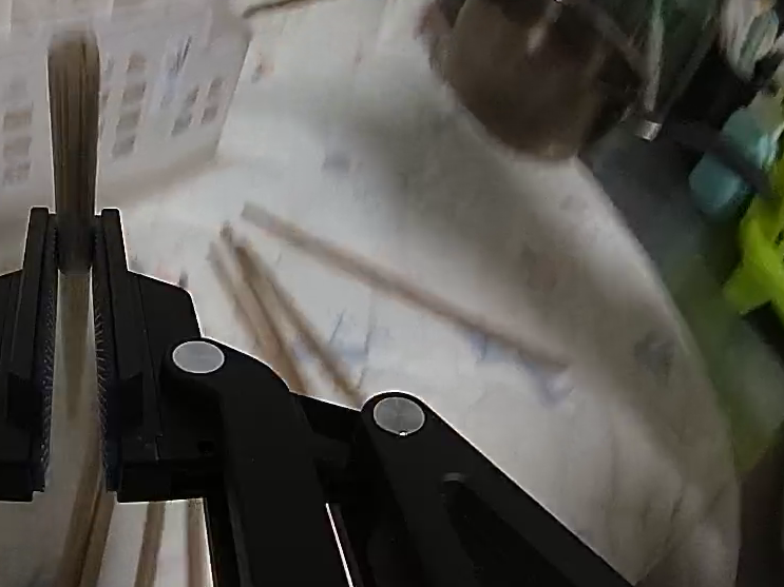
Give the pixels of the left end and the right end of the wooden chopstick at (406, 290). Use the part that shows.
(243, 209) and (566, 367)
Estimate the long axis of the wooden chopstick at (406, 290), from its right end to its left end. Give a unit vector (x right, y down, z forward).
[-0.88, -0.45, -0.15]
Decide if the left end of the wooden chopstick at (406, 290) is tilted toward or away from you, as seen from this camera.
Toward me.
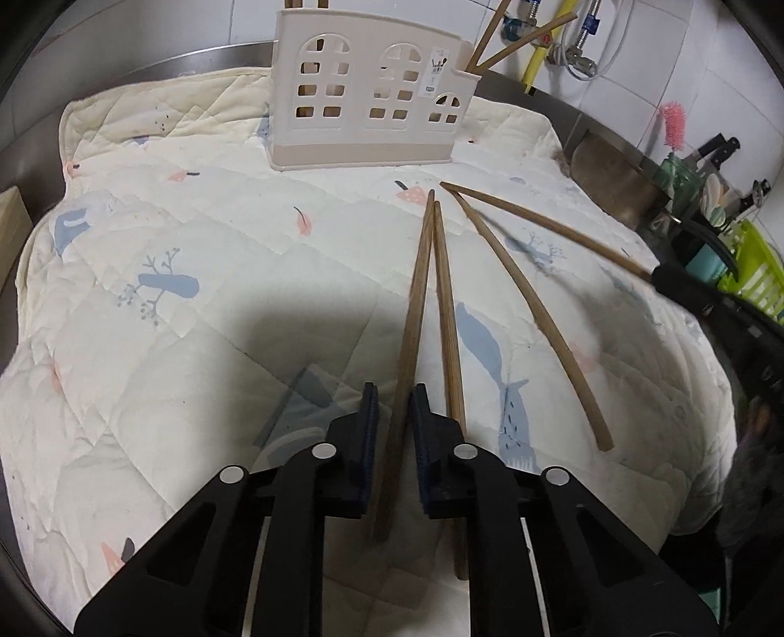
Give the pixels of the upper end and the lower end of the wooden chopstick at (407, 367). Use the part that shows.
(432, 189) and (377, 541)
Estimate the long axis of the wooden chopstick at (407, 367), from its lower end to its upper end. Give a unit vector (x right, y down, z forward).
[0.16, -0.78, 0.60]
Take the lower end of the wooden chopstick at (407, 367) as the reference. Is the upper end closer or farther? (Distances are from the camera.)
Farther.
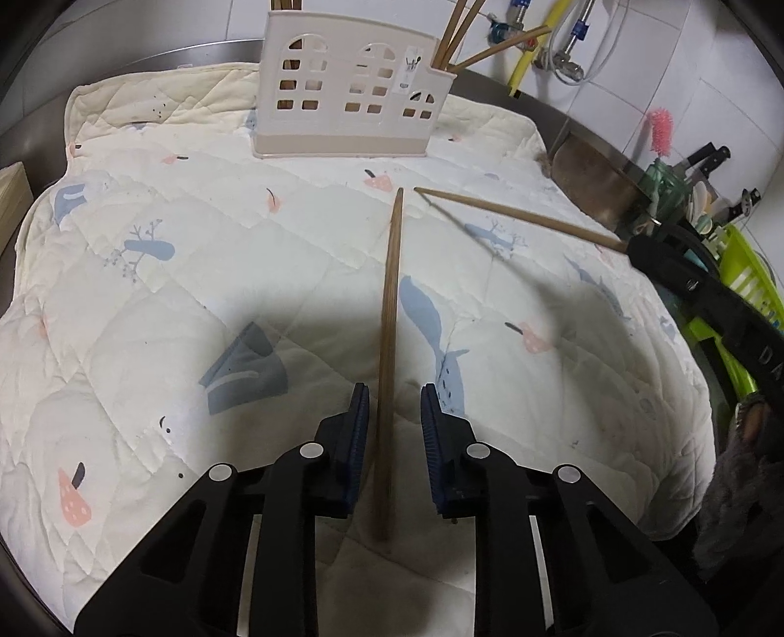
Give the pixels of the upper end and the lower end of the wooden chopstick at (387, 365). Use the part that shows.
(396, 187) and (379, 540)
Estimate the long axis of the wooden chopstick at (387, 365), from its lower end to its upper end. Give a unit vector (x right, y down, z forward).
[0.04, -0.80, 0.60]
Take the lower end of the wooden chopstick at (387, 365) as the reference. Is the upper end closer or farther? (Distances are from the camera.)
Farther.
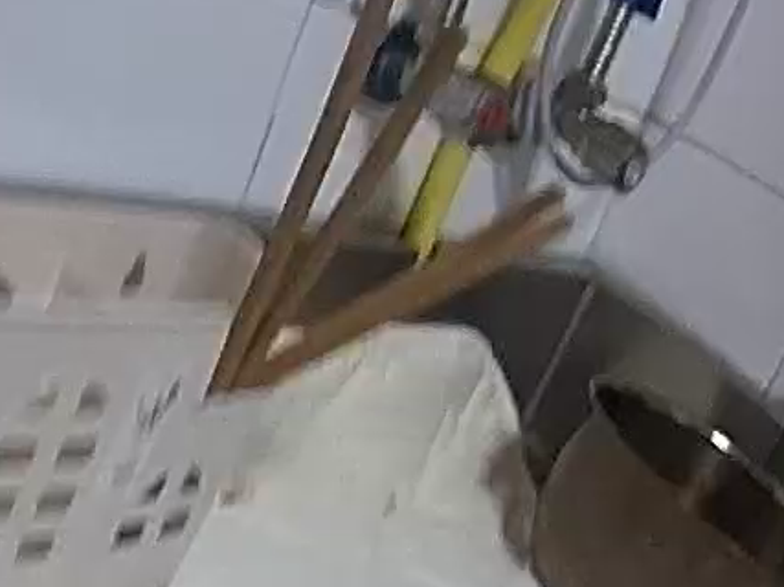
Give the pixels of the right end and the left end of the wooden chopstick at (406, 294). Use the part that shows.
(569, 206) and (240, 381)
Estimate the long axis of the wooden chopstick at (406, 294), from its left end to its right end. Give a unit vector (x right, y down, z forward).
[0.88, -0.46, -0.12]
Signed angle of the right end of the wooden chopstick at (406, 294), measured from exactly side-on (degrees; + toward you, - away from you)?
7
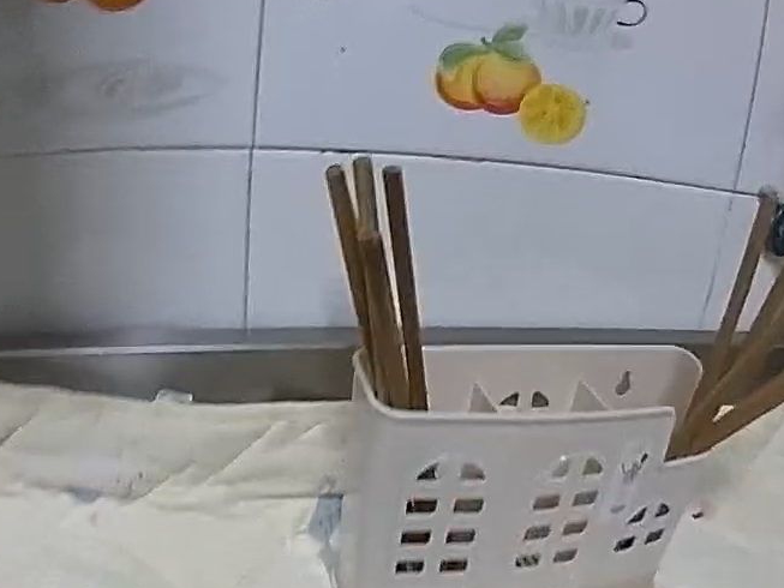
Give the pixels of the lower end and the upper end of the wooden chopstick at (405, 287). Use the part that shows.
(419, 410) and (391, 165)
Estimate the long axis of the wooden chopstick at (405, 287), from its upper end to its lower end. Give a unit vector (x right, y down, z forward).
[0.11, 0.85, 0.51]
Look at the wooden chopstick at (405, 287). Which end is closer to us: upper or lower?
The upper end.
